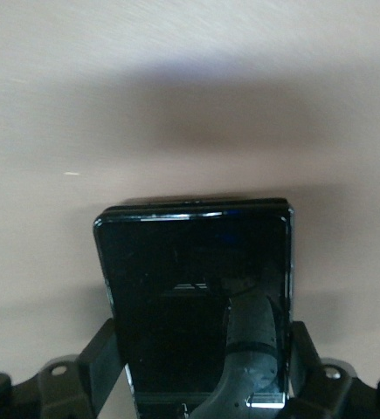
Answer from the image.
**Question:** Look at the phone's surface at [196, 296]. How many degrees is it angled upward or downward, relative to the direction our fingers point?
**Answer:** 13 deg down

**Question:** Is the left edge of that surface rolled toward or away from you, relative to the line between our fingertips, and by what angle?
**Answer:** 2 deg away

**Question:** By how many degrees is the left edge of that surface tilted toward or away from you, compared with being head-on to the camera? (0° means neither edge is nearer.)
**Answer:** 8 deg away

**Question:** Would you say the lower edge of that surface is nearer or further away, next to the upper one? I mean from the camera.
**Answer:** further away

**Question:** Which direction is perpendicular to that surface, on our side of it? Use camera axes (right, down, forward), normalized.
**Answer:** (-0.14, 0.33, -0.93)

